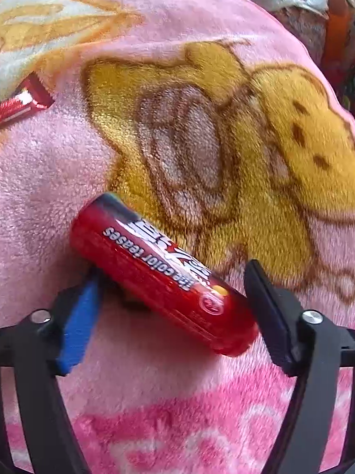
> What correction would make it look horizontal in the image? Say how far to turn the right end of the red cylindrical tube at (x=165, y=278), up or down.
turn it up by 37 degrees
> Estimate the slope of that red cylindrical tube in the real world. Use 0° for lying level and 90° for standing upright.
3 degrees
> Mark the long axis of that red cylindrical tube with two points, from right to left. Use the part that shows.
(x=254, y=339) and (x=81, y=210)
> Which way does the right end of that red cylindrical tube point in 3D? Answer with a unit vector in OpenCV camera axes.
(0.79, 0.61, 0.04)
